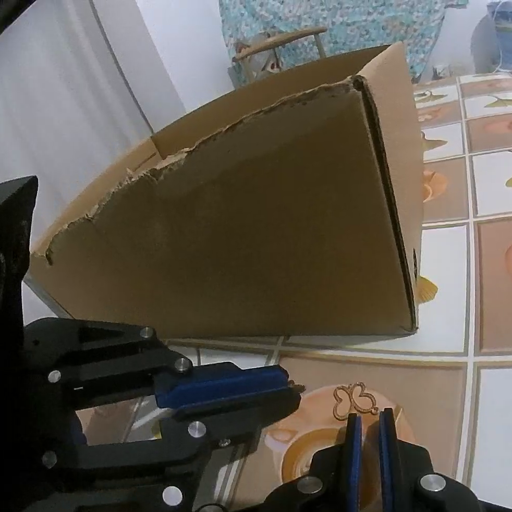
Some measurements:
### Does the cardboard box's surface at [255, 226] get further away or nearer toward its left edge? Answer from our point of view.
further away

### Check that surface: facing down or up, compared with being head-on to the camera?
down

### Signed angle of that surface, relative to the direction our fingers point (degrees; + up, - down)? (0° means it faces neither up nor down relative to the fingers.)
-44

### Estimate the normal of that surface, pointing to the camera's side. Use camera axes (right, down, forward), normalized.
[-0.33, 0.69, -0.65]

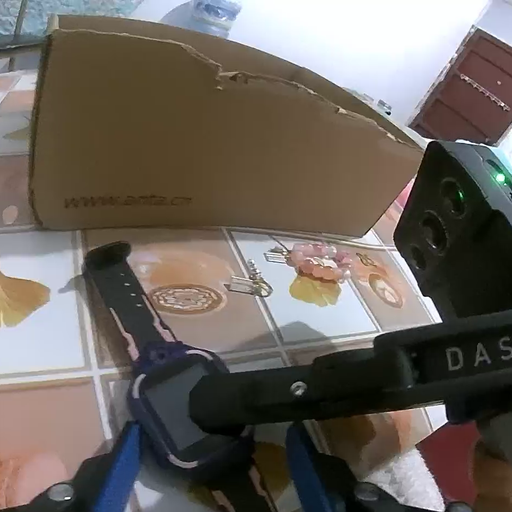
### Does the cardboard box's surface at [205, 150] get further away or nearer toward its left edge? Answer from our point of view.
nearer

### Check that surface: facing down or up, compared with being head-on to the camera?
down

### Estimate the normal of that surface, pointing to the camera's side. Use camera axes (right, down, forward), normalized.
[0.41, 0.74, -0.53]

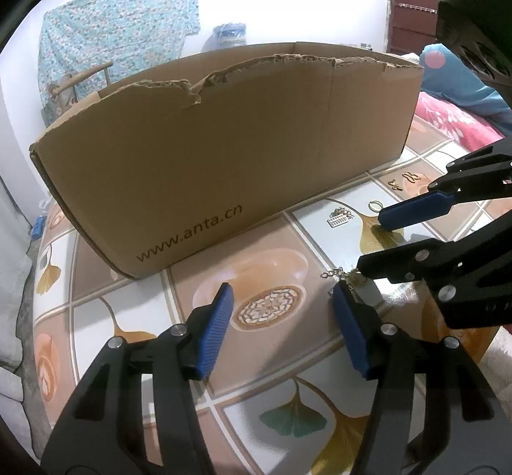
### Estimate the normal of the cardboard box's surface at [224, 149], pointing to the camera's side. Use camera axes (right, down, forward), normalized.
[0.49, 0.68, -0.55]

